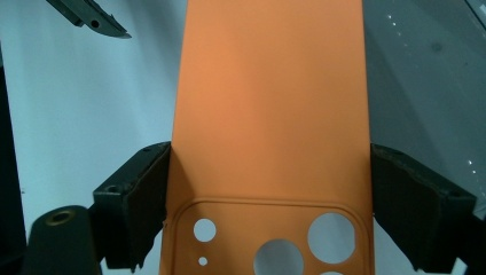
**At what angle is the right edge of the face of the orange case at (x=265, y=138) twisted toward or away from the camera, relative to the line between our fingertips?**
toward by 1 deg

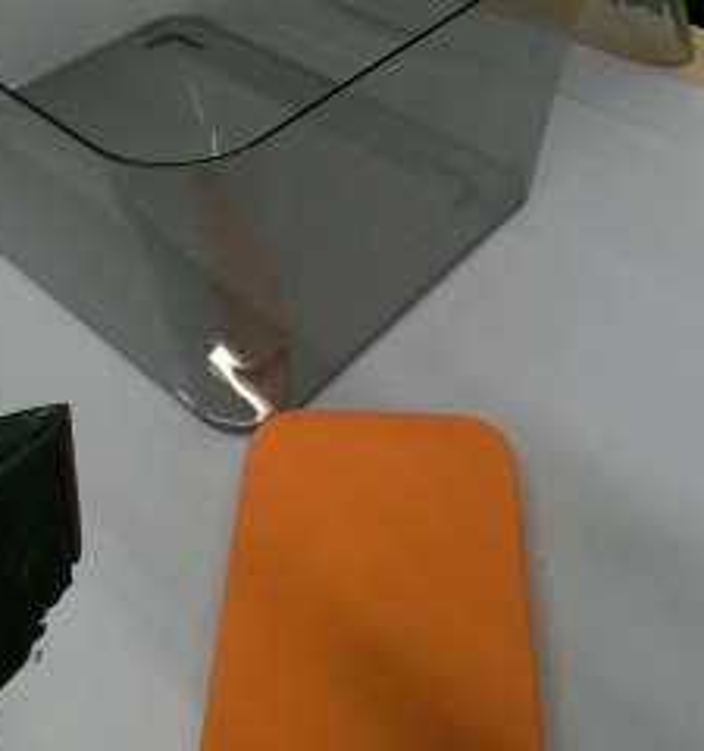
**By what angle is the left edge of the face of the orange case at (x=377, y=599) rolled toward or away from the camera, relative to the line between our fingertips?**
away by 1 deg

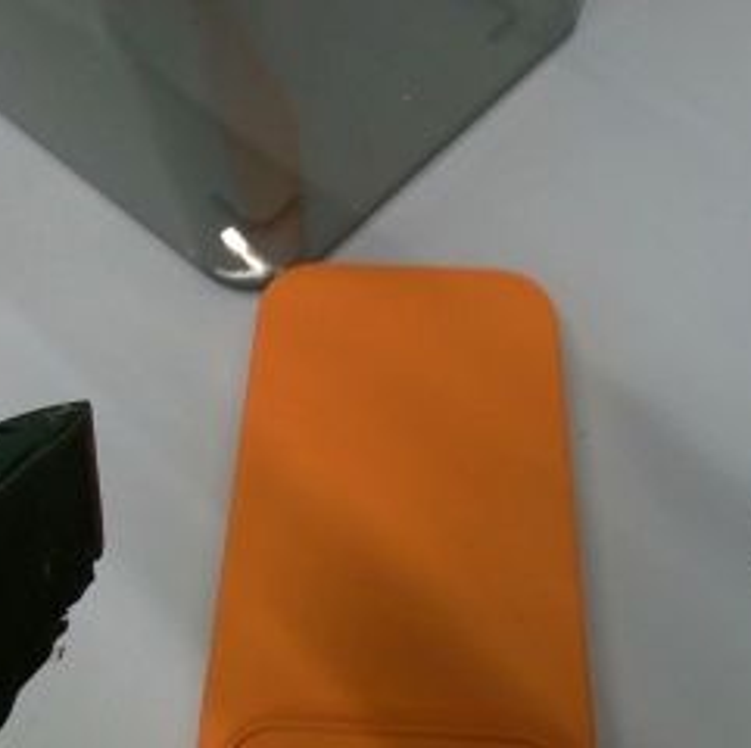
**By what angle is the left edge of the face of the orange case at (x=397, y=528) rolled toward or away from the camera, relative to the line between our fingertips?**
0 deg

